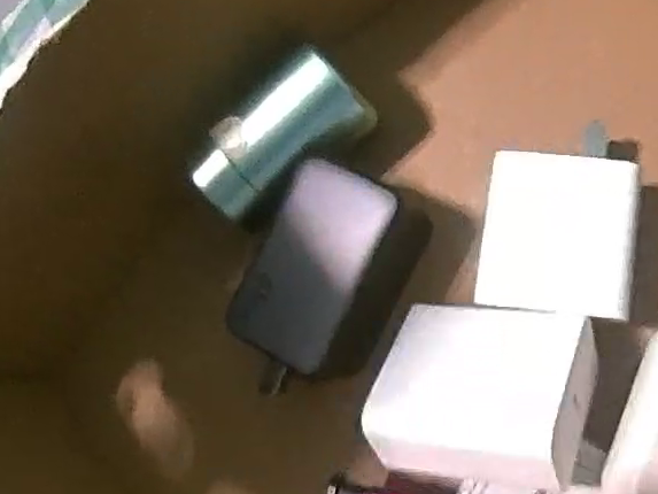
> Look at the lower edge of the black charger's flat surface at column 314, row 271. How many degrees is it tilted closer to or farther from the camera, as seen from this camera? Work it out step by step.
Normal (right, down, forward): [-0.41, -0.17, -0.89]
Result: 9° closer to the camera
